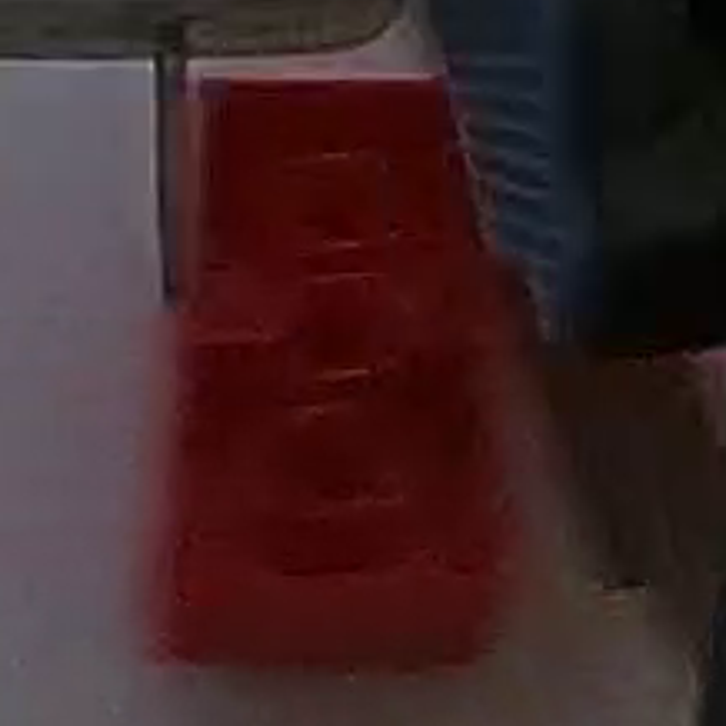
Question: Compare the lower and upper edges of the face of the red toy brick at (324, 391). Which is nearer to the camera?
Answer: the lower edge

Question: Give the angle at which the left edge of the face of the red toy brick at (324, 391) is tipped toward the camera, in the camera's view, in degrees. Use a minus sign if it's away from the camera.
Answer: 3

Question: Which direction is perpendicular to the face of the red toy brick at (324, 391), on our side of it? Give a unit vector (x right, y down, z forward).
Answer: [0.06, -0.51, -0.86]

